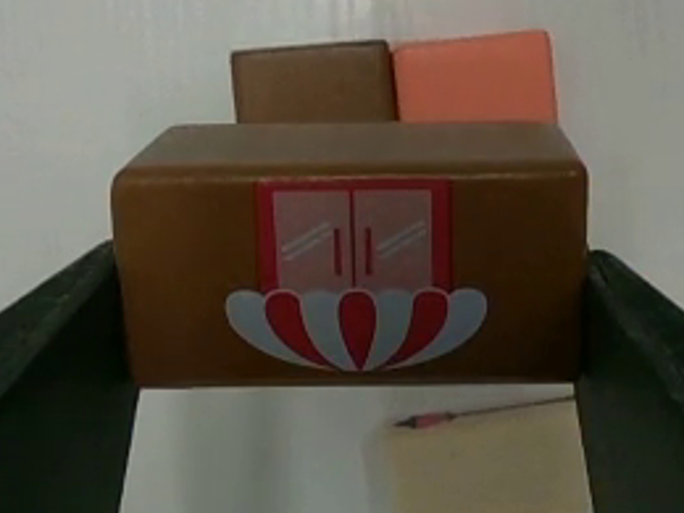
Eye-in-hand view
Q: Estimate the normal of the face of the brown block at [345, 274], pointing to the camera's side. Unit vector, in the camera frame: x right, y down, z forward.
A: [-0.07, 0.36, -0.93]
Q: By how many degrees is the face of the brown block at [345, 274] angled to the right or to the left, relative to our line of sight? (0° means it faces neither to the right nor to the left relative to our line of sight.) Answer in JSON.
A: {"direction": "left", "degrees": 4}
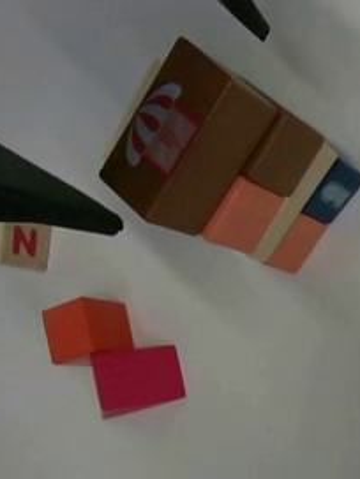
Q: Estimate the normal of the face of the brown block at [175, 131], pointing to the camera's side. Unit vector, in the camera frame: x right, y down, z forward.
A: [-0.62, -0.17, -0.77]
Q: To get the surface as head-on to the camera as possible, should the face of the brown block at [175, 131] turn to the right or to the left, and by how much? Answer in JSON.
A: {"turn": "right", "degrees": 39}
